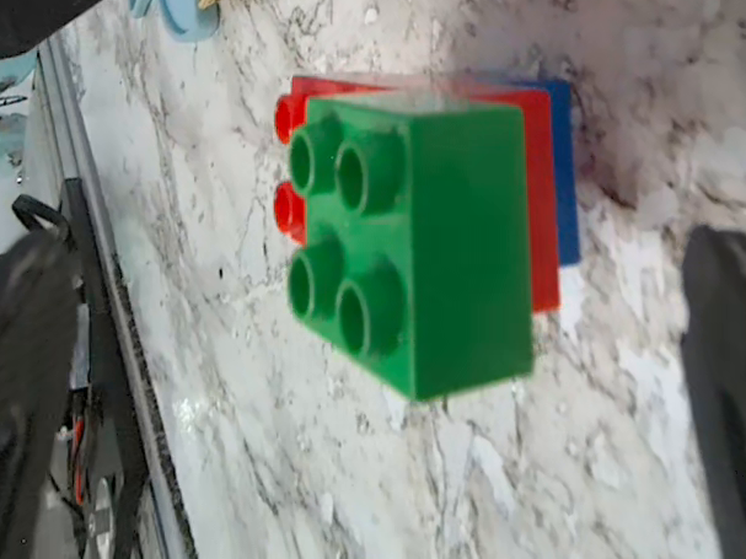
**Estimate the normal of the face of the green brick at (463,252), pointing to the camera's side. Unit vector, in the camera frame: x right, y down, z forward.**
[0.42, 0.19, -0.89]

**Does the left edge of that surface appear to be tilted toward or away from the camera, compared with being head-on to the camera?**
Toward

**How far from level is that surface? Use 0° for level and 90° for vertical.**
85 deg

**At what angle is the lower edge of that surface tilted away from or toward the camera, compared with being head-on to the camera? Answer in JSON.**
{"direction": "away", "degrees": 11}

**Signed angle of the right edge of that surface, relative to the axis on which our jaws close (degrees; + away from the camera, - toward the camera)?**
24

